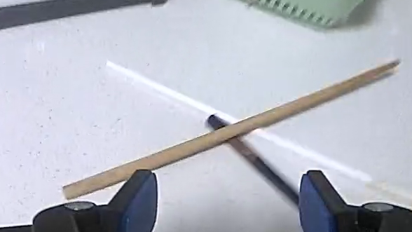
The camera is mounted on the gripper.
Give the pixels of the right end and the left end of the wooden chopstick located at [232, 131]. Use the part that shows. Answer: [400, 64] and [63, 193]
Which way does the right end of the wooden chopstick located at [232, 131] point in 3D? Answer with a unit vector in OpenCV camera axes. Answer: (0.85, -0.30, 0.44)
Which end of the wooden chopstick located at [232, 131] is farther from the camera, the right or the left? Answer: The right end.
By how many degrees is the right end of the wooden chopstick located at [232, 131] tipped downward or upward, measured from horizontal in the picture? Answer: 21° upward.
